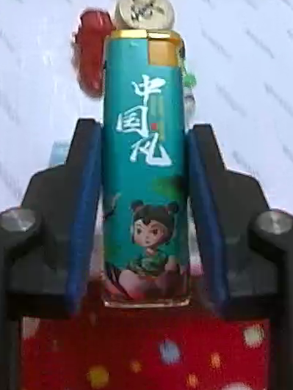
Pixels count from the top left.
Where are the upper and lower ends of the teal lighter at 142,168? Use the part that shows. 136,29 and 149,306
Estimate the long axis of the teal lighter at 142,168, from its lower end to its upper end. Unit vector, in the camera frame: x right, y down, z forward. (-0.05, -0.99, 0.14)
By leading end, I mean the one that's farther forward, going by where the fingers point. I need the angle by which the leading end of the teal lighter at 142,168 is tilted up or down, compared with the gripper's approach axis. up by 44 deg
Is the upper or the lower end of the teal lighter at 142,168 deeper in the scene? the upper end
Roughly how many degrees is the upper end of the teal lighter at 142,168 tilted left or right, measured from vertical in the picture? left by 3 deg
